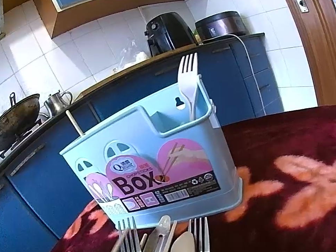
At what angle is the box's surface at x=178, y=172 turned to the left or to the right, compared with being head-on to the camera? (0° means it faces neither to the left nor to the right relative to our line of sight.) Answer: Left by 11°
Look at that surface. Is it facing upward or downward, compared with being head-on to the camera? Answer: Down
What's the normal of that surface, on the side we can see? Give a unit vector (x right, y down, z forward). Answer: (-0.21, 0.32, -0.92)
